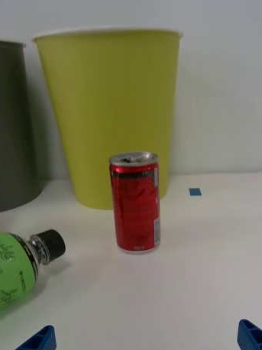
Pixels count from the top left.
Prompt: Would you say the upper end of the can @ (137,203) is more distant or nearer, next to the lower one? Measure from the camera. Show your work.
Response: Ends: upper (134,152); lower (139,252)
Axis, lower to upper (right, down, forward): x=-0.05, y=-0.95, z=-0.31
Result: nearer

